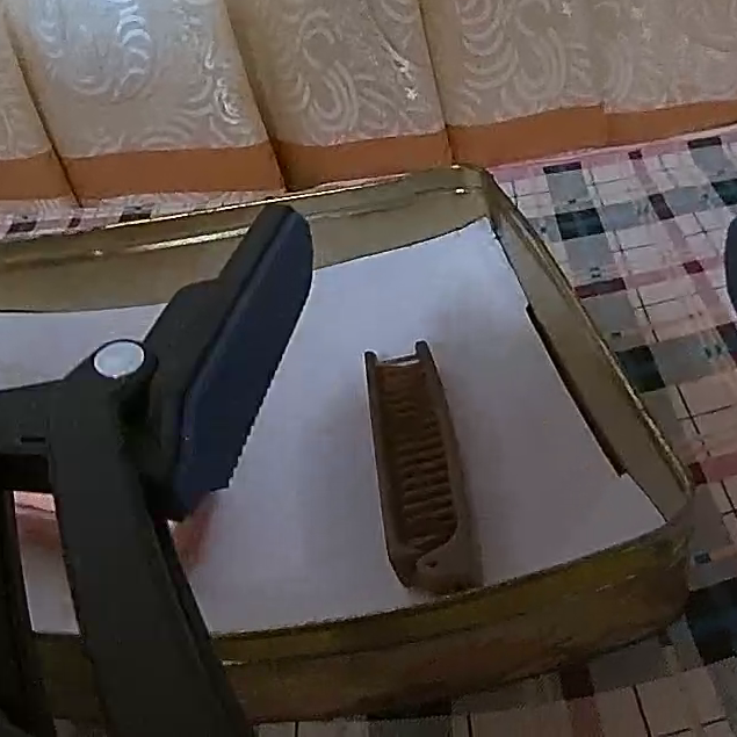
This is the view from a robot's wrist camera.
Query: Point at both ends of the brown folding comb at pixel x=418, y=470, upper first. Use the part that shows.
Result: x=400, y=344 and x=439, y=593
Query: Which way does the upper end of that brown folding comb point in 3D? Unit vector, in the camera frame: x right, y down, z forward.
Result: x=-0.03, y=-0.67, z=0.74
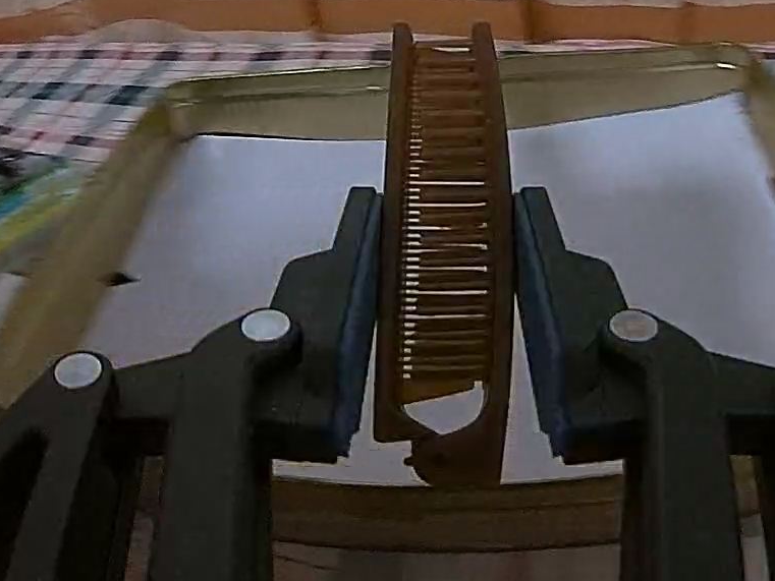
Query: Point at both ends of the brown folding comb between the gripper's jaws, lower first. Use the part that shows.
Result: x=430, y=485 and x=453, y=23
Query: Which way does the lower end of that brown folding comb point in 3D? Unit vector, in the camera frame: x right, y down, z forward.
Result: x=-0.08, y=0.97, z=-0.23
